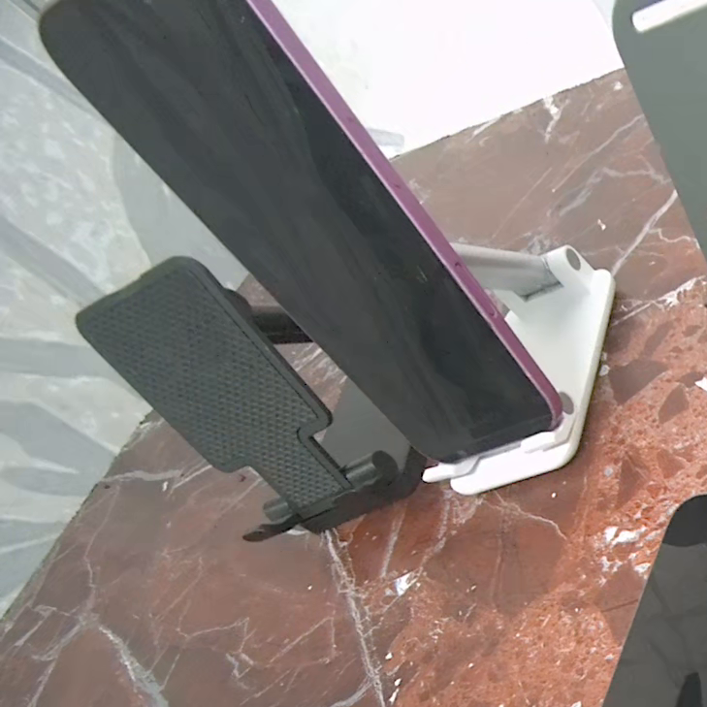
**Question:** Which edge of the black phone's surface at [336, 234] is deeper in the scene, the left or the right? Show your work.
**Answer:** Normal (right, down, forward): x=-0.55, y=0.52, z=-0.65
Result: left

